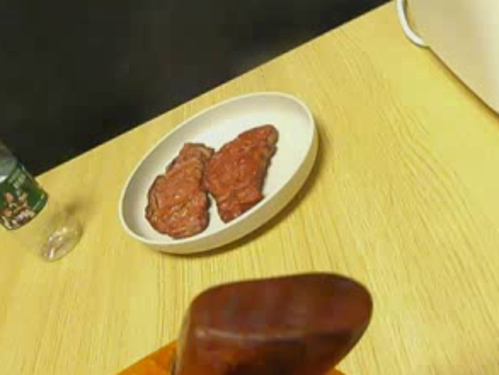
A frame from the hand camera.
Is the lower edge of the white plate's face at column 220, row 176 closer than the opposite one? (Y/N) Y
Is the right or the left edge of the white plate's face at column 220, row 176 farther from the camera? the left edge
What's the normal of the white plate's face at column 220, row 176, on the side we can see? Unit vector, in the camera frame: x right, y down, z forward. x=-0.45, y=-0.63, z=-0.63
